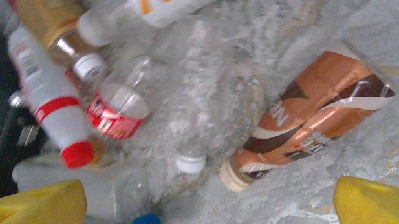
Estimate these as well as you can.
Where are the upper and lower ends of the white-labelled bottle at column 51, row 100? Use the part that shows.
column 12, row 28 and column 86, row 164
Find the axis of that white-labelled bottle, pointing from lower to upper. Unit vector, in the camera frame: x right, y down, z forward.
[-0.58, -0.77, 0.25]
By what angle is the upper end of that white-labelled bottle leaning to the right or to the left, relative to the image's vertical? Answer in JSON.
{"direction": "left", "degrees": 28}
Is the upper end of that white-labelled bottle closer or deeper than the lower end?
deeper
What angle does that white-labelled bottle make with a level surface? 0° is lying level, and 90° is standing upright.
4 degrees
